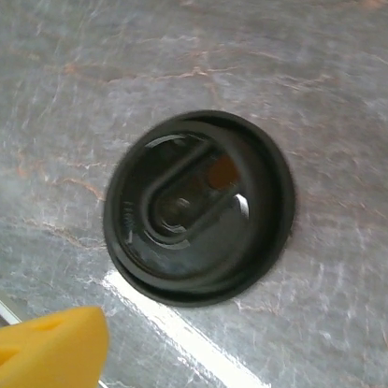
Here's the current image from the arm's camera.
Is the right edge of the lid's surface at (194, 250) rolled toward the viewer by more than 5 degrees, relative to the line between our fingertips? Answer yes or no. yes
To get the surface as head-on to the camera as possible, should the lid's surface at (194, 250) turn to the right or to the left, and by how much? turn it right by 25 degrees
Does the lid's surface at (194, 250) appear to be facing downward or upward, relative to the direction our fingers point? up
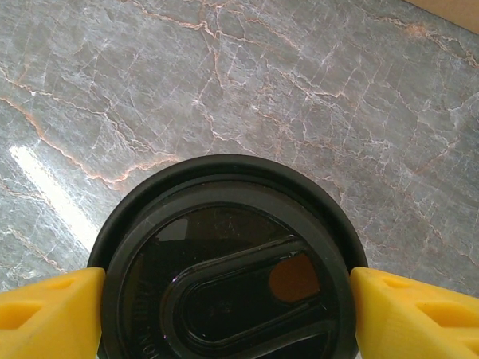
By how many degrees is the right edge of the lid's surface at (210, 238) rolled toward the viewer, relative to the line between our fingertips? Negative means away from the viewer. -2
